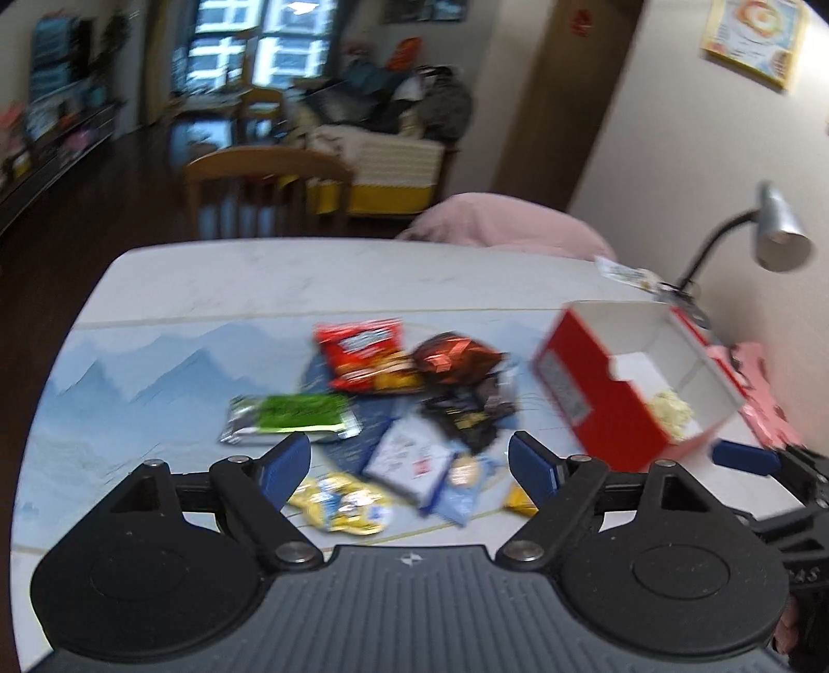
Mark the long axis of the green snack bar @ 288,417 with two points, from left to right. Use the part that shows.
217,420 and 359,412
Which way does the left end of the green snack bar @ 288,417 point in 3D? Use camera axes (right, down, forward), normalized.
x=-0.93, y=0.02, z=-0.36
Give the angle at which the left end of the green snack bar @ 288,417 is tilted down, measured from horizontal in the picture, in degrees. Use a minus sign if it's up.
3
